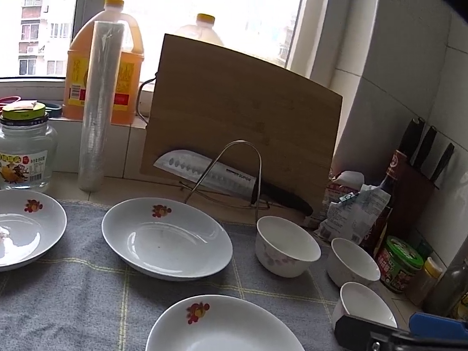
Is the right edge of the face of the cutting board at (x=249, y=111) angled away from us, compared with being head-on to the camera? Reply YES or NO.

YES

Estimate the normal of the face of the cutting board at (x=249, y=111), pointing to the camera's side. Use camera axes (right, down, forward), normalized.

[0.33, 0.10, -0.94]

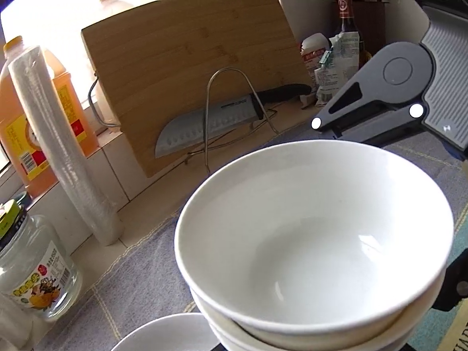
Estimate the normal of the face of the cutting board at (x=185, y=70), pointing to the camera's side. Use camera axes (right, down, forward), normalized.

[0.48, -0.02, -0.88]

